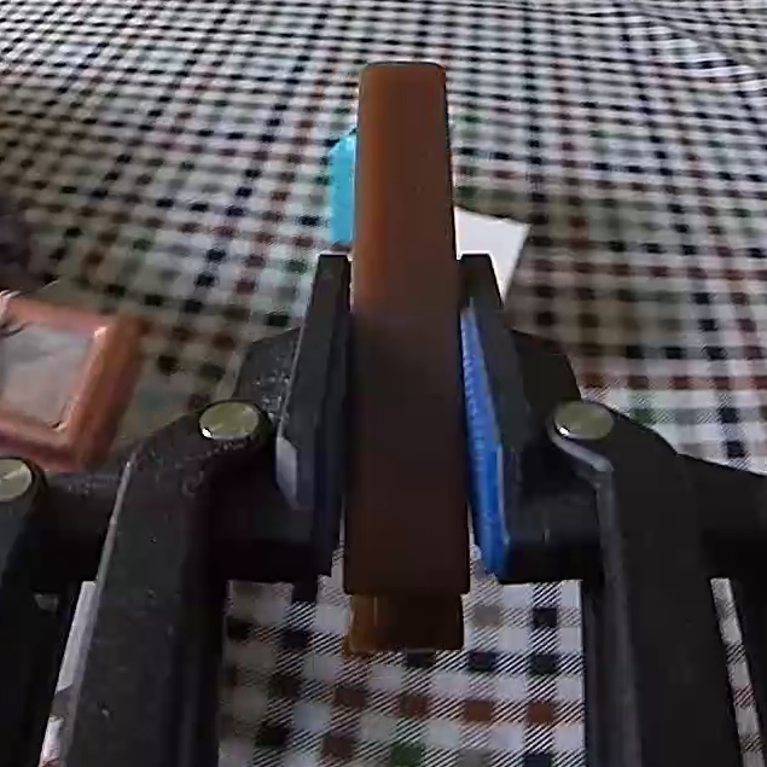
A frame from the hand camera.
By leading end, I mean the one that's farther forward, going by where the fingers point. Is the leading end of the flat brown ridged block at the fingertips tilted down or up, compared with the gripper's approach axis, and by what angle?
Up by 30°.

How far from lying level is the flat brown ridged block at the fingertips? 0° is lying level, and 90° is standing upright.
15°.

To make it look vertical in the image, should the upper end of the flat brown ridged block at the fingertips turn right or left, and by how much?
Turn it right by 1°.

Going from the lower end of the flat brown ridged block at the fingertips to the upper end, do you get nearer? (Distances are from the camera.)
No.

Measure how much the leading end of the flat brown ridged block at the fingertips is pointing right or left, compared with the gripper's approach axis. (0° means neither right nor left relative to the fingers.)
Left by 1°.

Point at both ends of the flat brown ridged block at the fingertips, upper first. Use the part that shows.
column 399, row 62 and column 407, row 653

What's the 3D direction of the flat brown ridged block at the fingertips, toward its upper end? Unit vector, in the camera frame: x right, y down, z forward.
(0.00, -0.92, 0.38)

